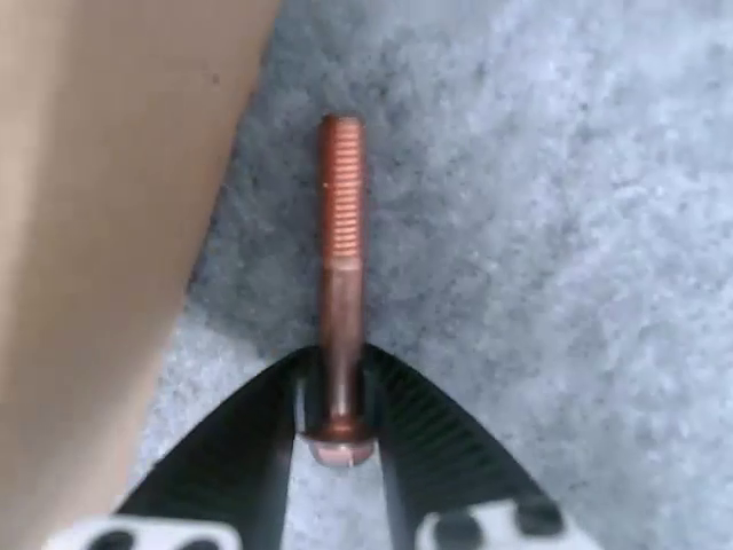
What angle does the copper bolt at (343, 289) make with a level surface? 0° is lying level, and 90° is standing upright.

8 deg.

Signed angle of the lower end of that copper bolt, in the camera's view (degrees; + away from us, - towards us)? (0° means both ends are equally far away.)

14

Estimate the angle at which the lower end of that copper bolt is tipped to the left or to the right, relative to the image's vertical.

0 deg.

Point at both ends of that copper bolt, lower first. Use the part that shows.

(344, 465) and (342, 116)

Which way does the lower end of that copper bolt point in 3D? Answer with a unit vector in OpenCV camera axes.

[0.00, 0.98, 0.20]

